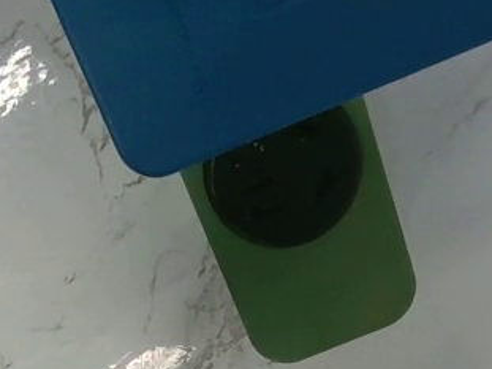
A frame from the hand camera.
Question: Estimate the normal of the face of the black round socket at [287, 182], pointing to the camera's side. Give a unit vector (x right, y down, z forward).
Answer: (0.13, 0.17, -0.98)

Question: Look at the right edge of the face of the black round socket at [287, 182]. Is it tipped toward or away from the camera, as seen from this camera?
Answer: away

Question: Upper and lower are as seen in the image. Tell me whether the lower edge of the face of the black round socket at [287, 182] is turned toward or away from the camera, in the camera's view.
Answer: away

